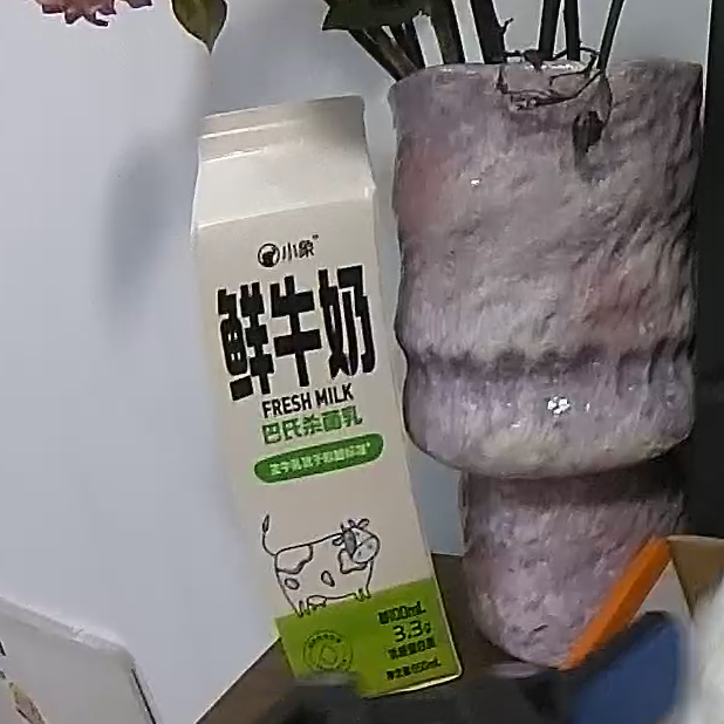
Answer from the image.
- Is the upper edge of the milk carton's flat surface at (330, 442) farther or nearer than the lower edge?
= nearer
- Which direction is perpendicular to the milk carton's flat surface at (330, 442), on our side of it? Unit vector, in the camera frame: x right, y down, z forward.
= (0.06, 0.21, -0.98)
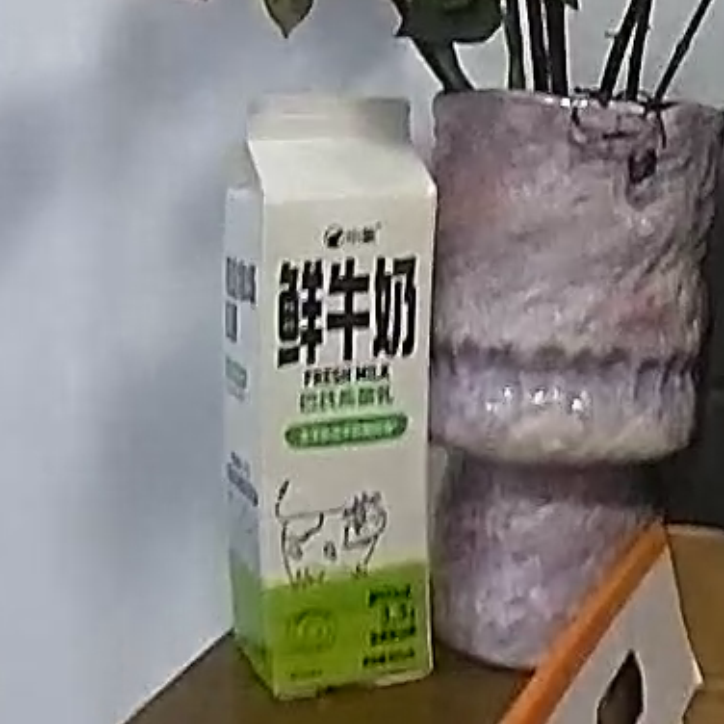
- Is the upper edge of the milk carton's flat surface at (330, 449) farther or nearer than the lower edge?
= nearer
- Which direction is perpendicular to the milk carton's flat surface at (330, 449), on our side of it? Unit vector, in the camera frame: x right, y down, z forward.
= (0.29, 0.15, -0.94)
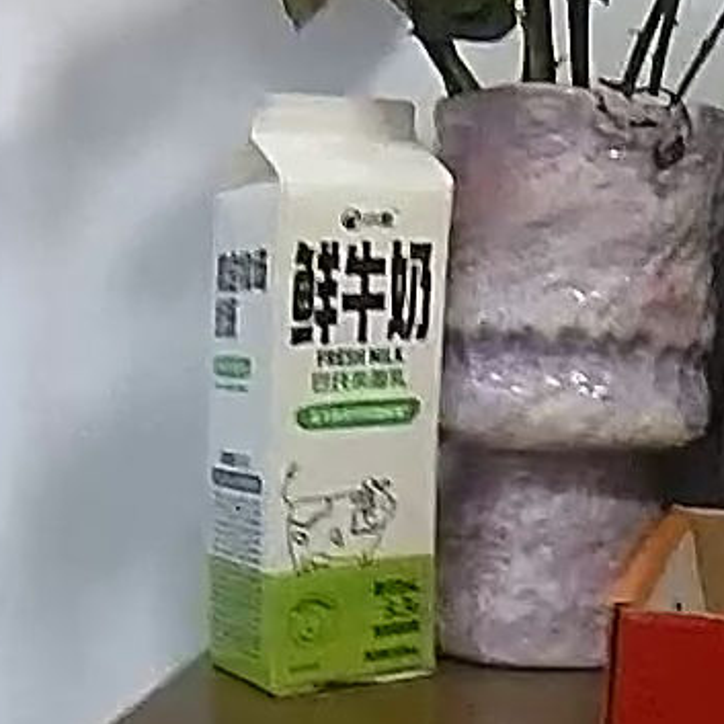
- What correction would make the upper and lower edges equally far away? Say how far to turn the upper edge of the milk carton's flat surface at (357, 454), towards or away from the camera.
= turn it 5 degrees away from the camera
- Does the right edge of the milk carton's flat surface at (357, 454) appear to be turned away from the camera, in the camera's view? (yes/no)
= yes
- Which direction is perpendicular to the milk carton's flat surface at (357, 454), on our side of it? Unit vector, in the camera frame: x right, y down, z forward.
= (0.42, 0.03, -0.91)
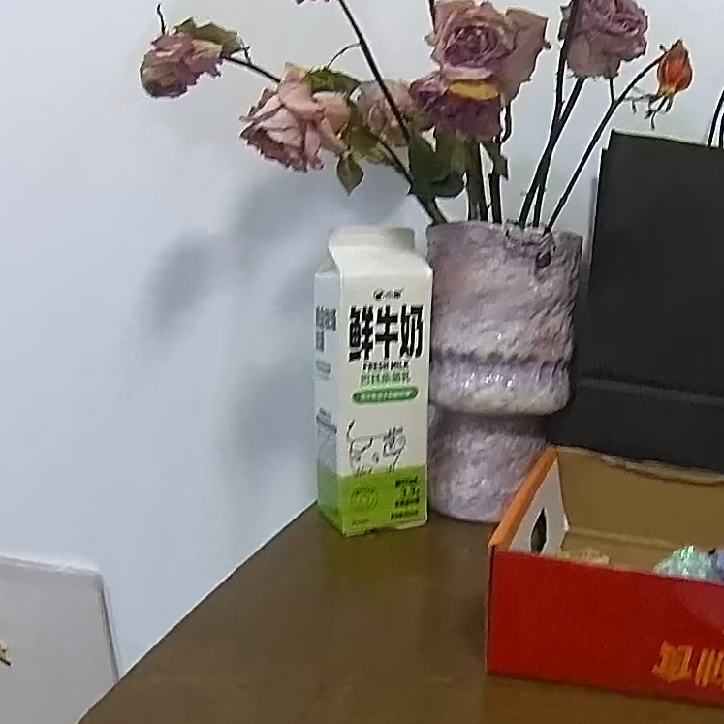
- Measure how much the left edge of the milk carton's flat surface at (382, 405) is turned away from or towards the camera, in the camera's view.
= 20 degrees towards the camera
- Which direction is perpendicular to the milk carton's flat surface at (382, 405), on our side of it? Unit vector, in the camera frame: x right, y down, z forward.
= (0.31, 0.11, -0.94)
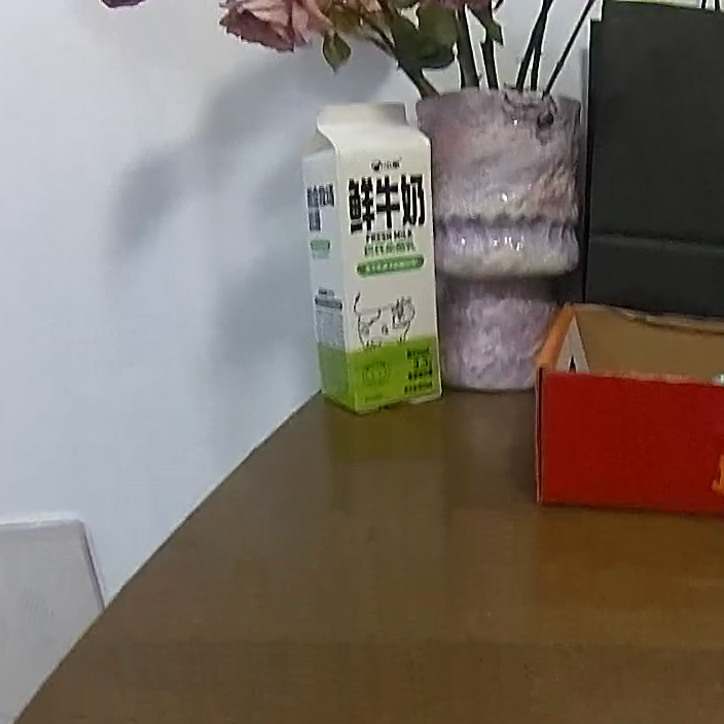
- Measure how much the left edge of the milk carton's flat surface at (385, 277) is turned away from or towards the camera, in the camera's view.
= 24 degrees towards the camera
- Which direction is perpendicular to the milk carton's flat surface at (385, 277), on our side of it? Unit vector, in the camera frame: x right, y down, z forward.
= (0.39, 0.14, -0.91)
